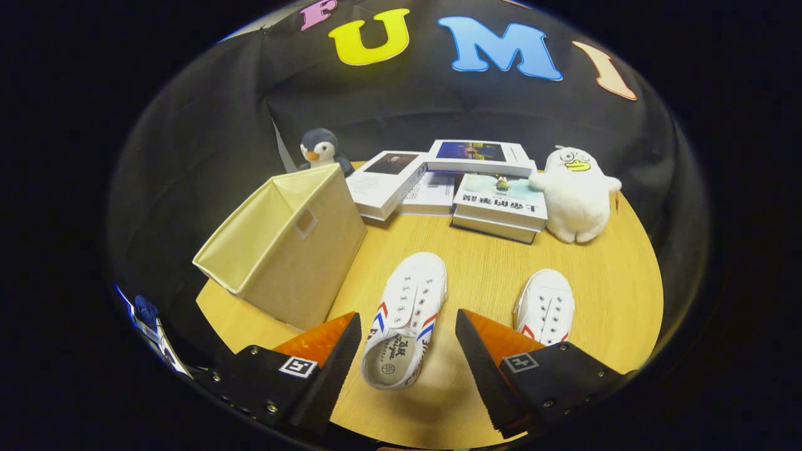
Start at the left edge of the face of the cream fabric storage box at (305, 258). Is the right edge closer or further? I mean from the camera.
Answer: Further
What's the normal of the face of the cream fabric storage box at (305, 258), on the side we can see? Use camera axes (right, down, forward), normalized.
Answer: (0.96, 0.07, -0.27)
